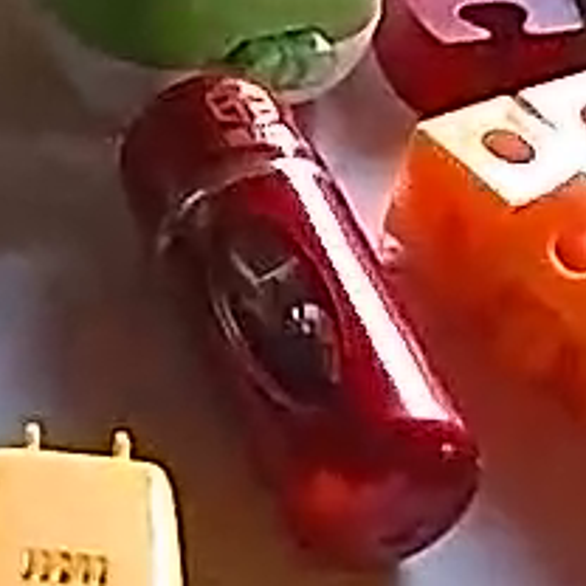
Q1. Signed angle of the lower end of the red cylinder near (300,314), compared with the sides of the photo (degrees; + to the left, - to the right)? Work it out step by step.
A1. Ends: lower (415,552); upper (183,78)
Result: -26

